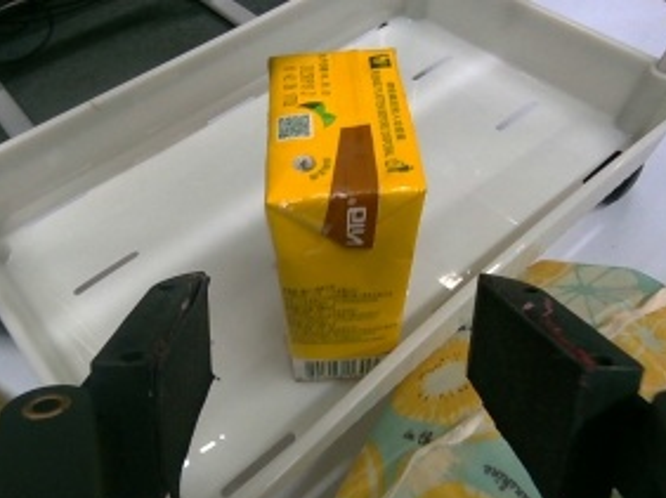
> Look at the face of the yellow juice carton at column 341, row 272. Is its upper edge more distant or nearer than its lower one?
Nearer.
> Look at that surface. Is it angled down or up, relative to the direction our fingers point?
Down.
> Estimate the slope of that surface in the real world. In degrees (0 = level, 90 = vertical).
86°.
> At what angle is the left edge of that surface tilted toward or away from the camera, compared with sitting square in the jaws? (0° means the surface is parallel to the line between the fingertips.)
2° toward.
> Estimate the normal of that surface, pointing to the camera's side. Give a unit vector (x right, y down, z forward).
[0.09, 0.77, -0.64]
